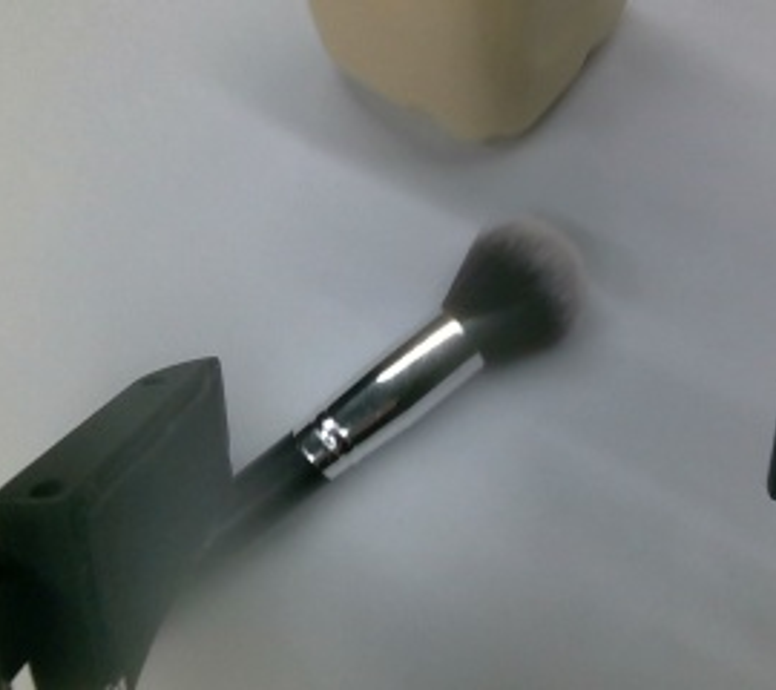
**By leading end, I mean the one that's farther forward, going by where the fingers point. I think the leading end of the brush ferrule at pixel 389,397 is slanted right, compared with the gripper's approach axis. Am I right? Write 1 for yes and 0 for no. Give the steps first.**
Ends: right 467,334; left 309,462
Axis, left to right (right, down, forward): x=0.78, y=-0.63, z=0.00
Fingers: x=0.08, y=-0.31, z=0.95
Result: 1

